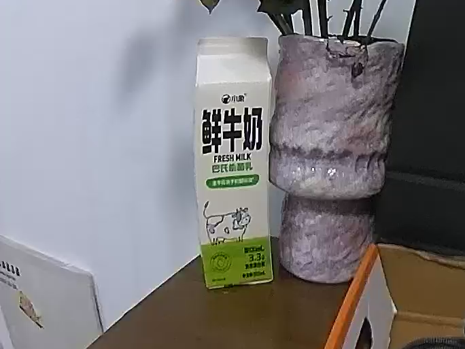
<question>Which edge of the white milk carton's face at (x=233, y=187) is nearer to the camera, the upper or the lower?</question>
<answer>the upper edge</answer>
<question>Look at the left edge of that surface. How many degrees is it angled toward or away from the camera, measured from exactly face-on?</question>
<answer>toward the camera by 5 degrees</answer>
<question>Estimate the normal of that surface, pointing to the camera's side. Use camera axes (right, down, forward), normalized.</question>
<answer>[0.08, 0.26, -0.96]</answer>
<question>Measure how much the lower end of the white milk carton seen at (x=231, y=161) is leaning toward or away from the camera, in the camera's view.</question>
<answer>away from the camera by 13 degrees</answer>
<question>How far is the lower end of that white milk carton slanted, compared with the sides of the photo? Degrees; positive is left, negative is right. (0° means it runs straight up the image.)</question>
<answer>1</answer>
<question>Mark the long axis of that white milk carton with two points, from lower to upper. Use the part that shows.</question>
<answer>(x=235, y=286) and (x=238, y=37)</answer>
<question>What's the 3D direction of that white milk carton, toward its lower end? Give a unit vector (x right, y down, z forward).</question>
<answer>[0.01, 0.97, 0.24]</answer>
